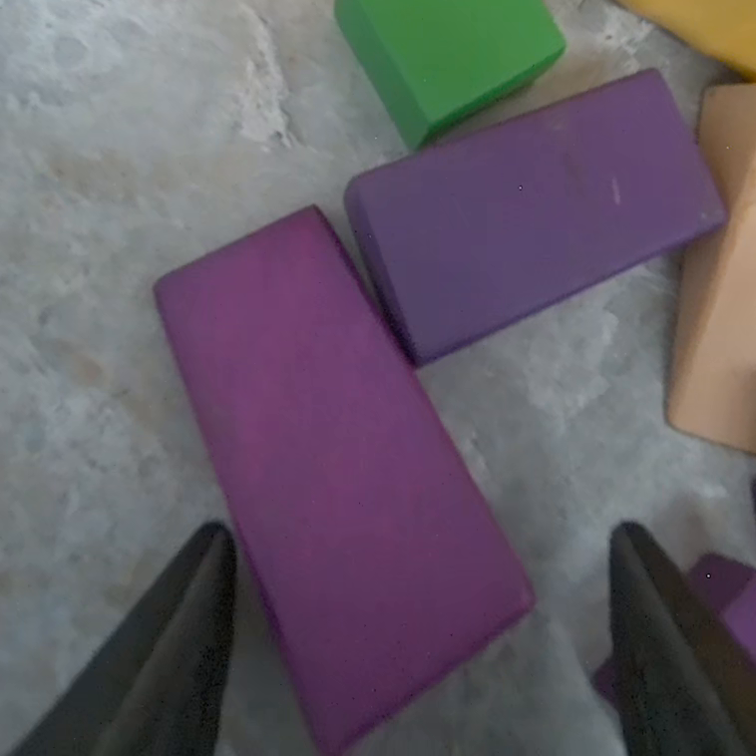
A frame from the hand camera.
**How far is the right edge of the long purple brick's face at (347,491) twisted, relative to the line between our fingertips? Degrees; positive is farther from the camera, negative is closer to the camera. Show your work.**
Normal (right, down, forward): x=-0.10, y=-0.16, z=-0.98
Line between the fingertips: x=1.00, y=0.01, z=-0.07
Result: -2

